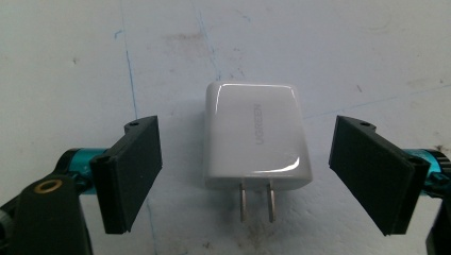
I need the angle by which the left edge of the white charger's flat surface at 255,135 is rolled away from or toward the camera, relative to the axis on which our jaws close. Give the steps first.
Normal (right, down, forward): (0.07, -0.44, -0.89)
Line between the fingertips: (1.00, 0.00, 0.00)
Result: 4° toward

